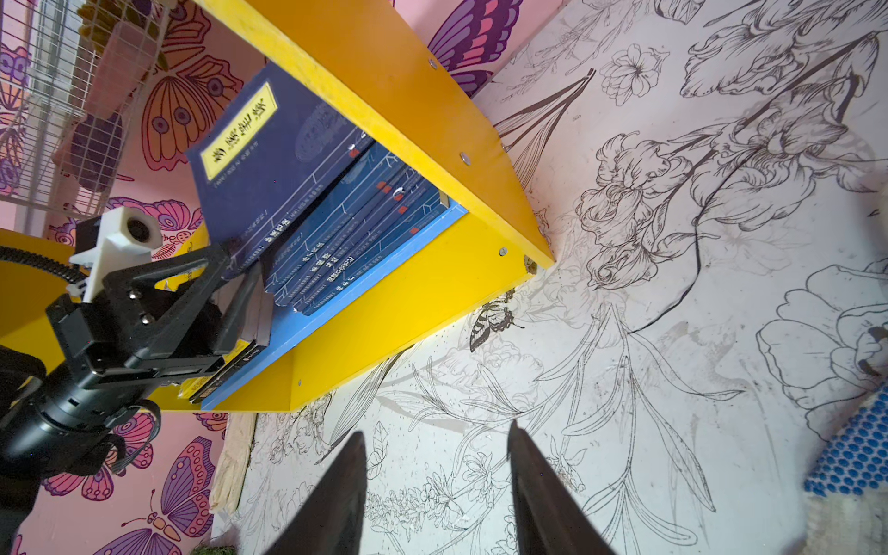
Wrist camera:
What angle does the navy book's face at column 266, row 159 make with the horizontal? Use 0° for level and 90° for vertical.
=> 20°
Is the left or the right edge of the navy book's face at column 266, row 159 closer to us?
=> the right edge
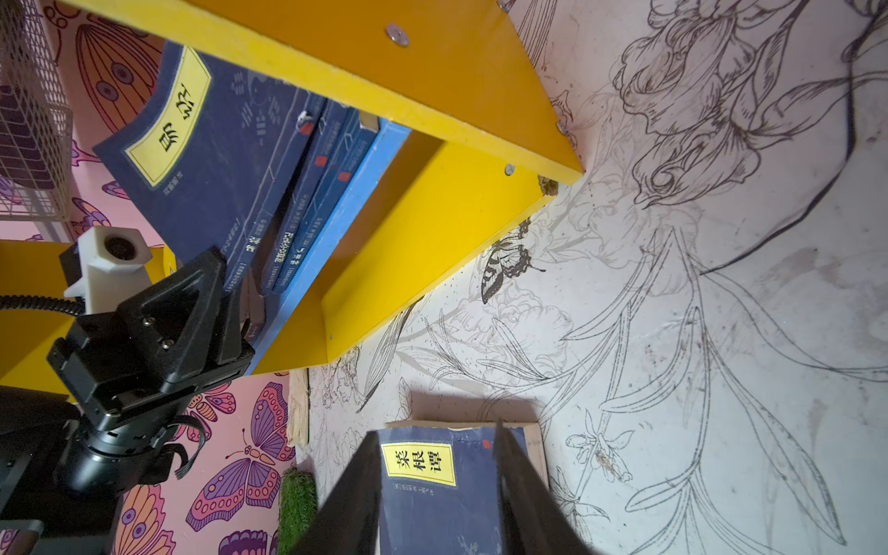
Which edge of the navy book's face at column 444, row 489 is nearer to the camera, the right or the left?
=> the right edge
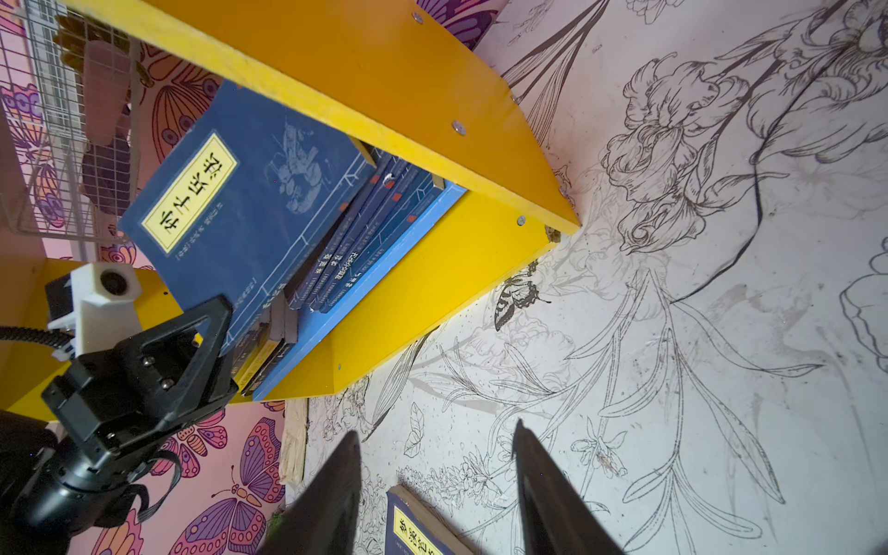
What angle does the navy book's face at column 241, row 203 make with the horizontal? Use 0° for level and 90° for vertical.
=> 35°
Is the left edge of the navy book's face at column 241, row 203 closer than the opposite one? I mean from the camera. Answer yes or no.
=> no
